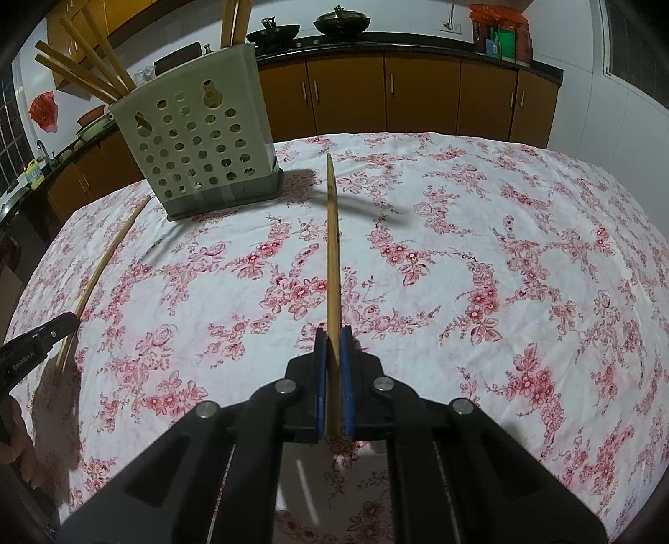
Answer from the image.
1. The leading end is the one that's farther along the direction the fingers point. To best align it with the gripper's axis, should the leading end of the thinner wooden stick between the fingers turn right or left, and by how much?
turn it 1 degree right
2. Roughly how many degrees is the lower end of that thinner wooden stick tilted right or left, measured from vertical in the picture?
1 degree right
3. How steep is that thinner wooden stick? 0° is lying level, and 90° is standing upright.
1 degree
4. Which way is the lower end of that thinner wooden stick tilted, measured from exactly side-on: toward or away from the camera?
toward the camera
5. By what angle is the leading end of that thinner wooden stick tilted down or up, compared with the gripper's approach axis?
35 degrees up
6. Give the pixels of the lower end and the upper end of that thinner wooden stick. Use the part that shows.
335,436 and 331,153
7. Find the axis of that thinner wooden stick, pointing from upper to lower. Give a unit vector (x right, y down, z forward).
(0.01, 0.76, -0.65)
